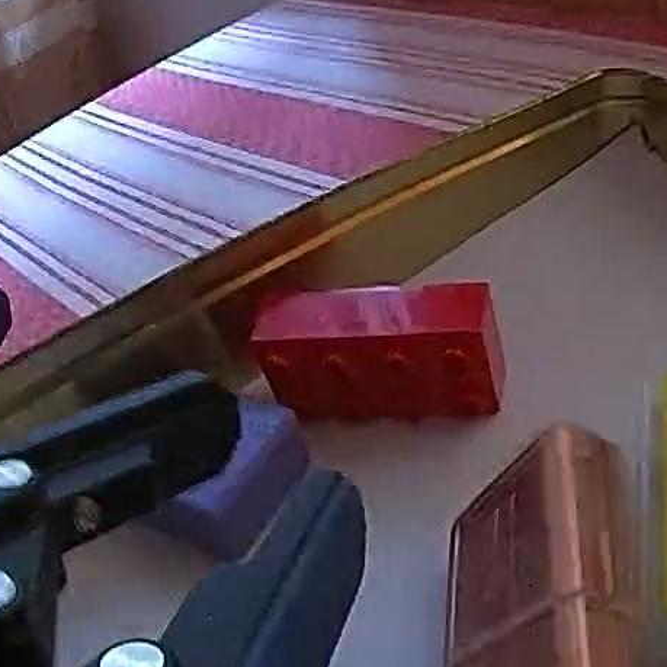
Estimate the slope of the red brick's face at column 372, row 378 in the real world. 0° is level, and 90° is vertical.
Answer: 89 degrees
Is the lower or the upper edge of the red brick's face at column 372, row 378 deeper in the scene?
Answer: lower
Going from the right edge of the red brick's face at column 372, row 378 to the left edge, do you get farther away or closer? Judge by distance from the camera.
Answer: farther away
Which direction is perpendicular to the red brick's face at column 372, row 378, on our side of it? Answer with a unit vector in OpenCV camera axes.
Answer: [-0.22, 0.62, -0.75]
